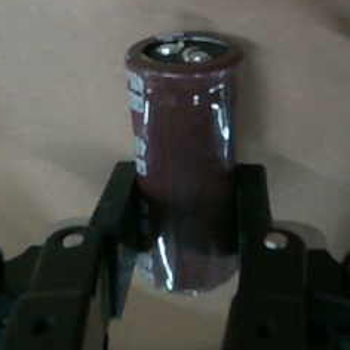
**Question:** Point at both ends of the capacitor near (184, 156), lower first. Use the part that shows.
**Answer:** (188, 294) and (181, 32)

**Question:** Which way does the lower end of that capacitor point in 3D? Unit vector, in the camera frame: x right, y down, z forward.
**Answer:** (0.04, 0.89, 0.46)

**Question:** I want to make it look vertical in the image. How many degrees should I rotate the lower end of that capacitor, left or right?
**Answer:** turn it 1° left

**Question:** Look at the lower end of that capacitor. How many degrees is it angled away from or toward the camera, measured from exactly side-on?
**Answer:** 27° away from the camera

